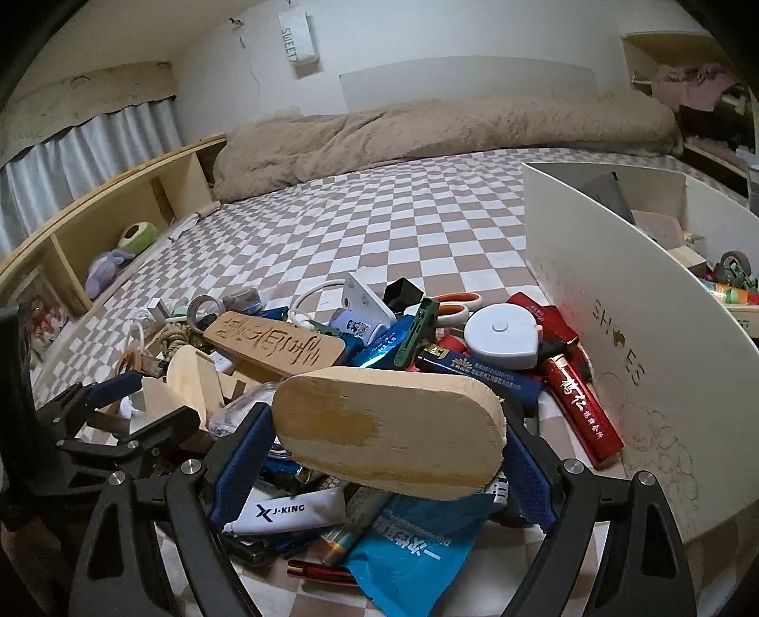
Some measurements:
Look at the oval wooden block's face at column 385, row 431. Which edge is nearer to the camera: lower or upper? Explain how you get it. Normal (right, down, forward): (-0.33, 0.15, -0.93)
Result: Upper.
